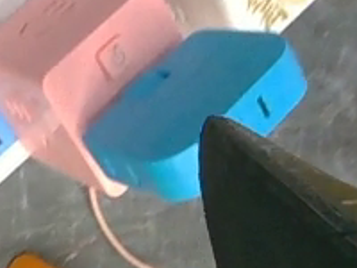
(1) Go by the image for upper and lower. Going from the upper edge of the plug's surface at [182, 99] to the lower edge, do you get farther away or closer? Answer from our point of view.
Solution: Closer
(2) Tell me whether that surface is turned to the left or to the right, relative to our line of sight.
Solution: Left
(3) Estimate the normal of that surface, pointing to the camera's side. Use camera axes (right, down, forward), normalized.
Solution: x=-0.44, y=-0.74, z=-0.51
